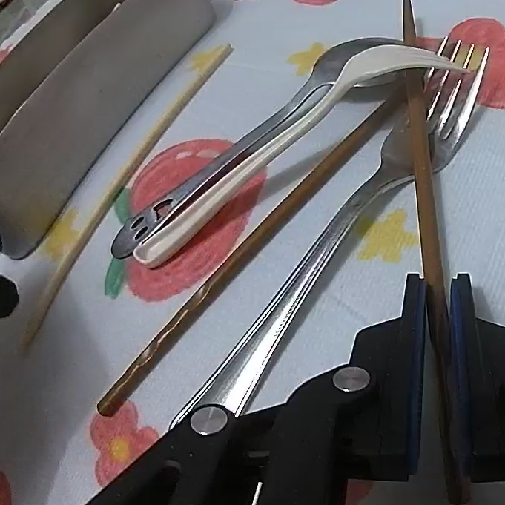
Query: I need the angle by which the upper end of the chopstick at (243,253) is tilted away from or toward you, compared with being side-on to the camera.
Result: away by 3°
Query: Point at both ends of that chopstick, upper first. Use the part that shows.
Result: (400,98) and (101,414)
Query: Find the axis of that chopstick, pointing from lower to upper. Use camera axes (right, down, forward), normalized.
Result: x=0.70, y=-0.71, z=0.06
